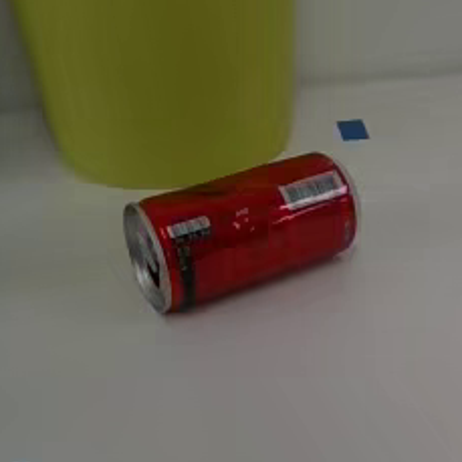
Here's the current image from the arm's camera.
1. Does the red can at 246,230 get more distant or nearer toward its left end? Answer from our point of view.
nearer
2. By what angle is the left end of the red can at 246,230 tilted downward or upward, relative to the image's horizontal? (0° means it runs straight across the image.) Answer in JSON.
{"direction": "down", "degrees": 18}
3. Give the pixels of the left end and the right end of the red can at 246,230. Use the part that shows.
133,267 and 356,193
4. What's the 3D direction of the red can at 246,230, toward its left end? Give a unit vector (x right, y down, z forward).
x=-0.89, y=0.29, z=-0.36
